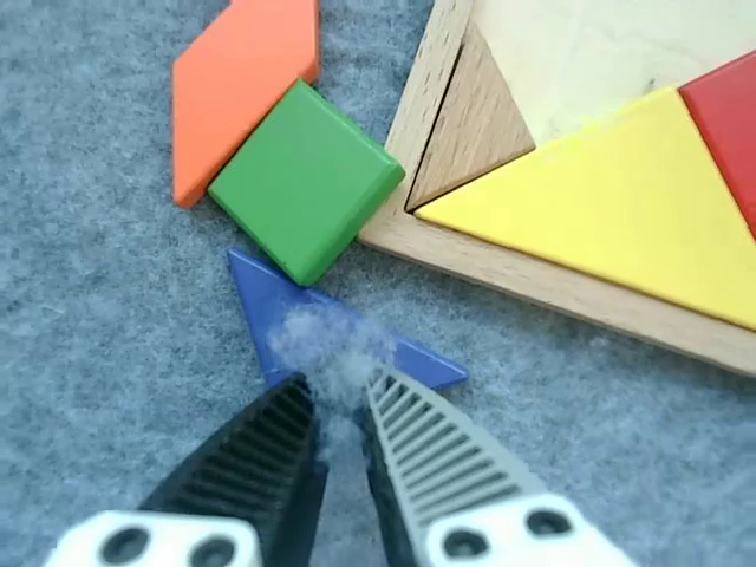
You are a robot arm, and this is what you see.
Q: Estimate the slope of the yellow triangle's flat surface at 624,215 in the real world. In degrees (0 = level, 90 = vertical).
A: 1°
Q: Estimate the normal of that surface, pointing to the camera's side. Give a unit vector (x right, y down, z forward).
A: x=-0.03, y=-0.07, z=-1.00
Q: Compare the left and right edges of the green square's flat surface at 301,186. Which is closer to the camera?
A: The right edge
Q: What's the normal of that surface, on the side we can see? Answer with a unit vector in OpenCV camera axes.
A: x=-0.30, y=-0.06, z=-0.95
